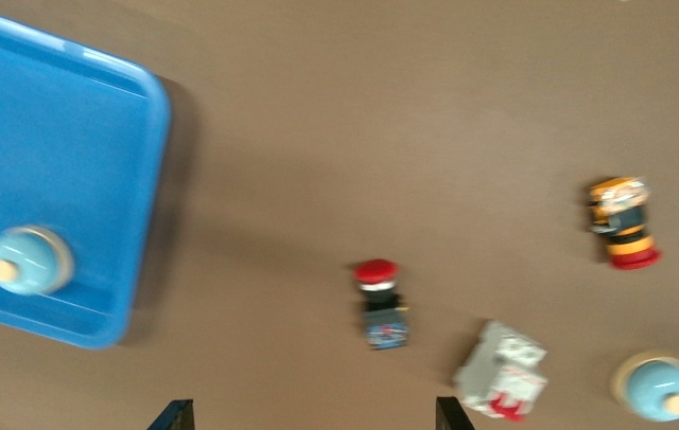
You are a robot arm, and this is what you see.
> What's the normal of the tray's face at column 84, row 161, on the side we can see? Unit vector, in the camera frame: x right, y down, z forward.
[-0.03, 0.16, -0.99]
